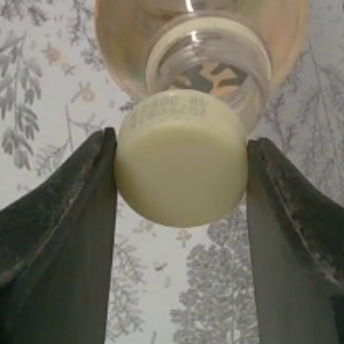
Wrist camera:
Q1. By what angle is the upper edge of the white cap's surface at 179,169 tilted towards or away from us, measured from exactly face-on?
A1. 34 deg towards us

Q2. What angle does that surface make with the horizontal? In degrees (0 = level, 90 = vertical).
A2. 53 deg

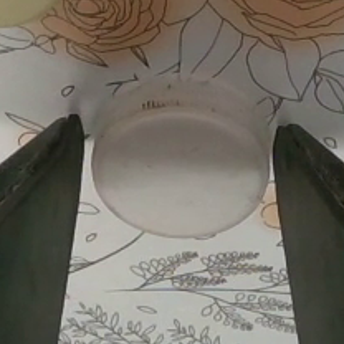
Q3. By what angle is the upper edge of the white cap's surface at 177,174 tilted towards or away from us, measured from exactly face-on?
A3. 43 deg towards us

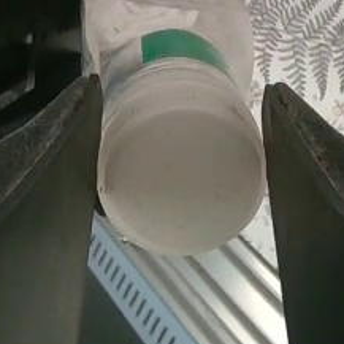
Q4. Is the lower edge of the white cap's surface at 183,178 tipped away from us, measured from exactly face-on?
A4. Yes

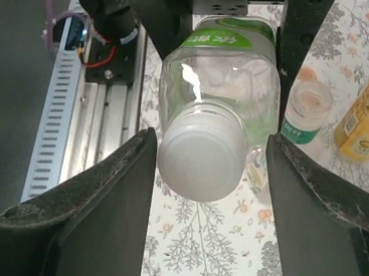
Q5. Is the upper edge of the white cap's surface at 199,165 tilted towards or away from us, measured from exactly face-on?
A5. Towards us

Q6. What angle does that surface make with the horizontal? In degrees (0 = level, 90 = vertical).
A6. 55 deg

